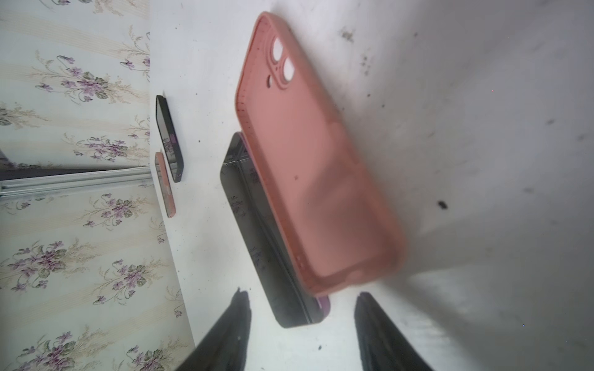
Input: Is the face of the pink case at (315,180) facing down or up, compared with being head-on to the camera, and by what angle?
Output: 12 deg down
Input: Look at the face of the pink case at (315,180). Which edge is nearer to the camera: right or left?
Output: right
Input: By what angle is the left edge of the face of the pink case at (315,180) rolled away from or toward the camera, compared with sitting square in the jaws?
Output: 48 deg away
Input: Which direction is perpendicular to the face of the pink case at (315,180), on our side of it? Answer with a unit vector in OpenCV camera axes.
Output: x=-0.75, y=0.16, z=-0.64
